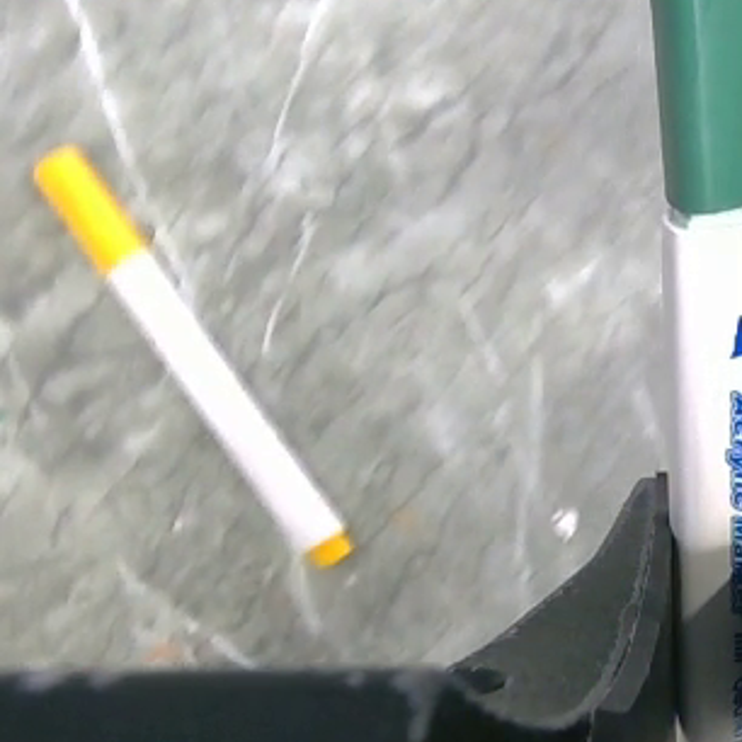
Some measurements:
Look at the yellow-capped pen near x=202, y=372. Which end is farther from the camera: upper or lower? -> upper
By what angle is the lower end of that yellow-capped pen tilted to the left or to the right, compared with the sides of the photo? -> 35 degrees right
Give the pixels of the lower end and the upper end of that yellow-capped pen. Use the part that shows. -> x=336, y=563 and x=48, y=153
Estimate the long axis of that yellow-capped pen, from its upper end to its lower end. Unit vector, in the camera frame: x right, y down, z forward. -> (0.53, 0.85, -0.09)
